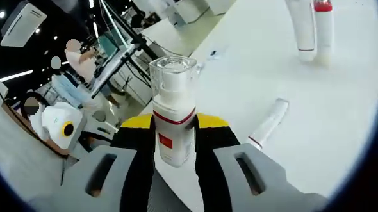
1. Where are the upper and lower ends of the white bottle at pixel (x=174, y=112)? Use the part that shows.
(x=171, y=56) and (x=176, y=166)
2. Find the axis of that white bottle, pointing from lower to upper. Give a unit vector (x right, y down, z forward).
[0.01, -0.79, -0.61]
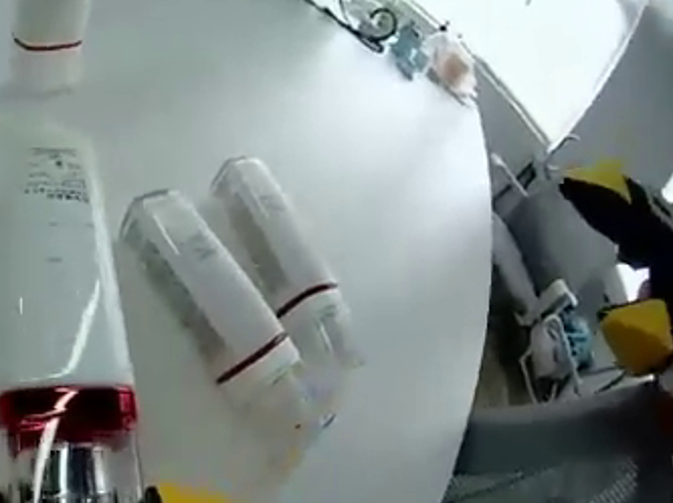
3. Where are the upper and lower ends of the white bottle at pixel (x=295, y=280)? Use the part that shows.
(x=225, y=162) and (x=351, y=404)
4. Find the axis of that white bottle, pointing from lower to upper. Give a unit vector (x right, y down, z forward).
[-0.51, -0.84, 0.21]
